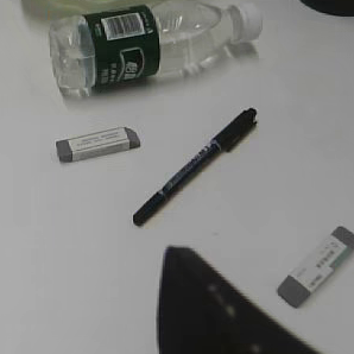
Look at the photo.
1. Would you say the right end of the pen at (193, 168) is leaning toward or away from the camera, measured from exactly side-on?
Away from the camera.
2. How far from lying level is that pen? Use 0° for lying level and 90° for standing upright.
1 degree.
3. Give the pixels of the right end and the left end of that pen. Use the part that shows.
(257, 111) and (132, 221)
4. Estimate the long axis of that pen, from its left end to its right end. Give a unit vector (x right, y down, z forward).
x=0.63, y=-0.58, z=0.52
